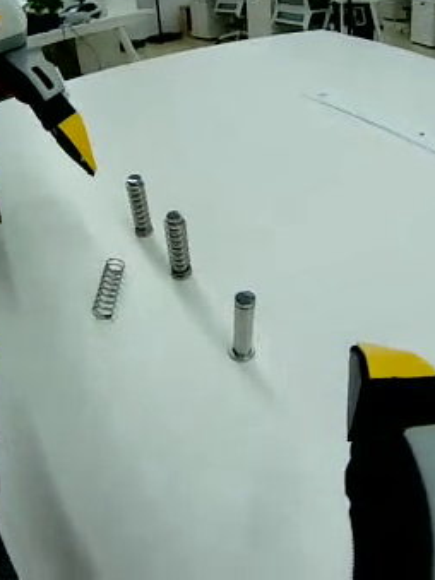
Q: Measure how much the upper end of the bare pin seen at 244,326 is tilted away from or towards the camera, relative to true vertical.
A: 1 degree towards
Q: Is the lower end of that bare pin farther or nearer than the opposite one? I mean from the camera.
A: farther
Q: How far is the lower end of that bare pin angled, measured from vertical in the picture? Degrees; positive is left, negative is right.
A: 2
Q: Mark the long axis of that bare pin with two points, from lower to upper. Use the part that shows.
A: 242,361 and 245,291
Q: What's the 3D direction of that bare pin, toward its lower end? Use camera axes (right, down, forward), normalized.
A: [0.04, 0.64, 0.77]
